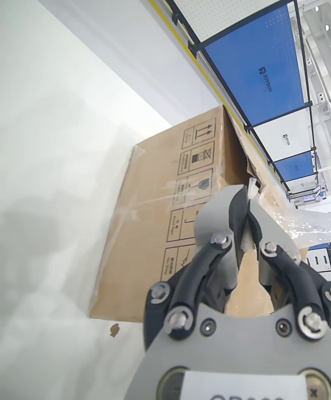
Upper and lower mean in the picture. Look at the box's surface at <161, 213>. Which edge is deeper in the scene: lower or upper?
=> The upper edge.
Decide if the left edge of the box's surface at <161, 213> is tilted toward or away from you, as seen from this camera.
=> Away from me.
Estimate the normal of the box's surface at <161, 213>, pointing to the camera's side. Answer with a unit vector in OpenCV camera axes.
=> x=-0.70, y=-0.43, z=-0.57
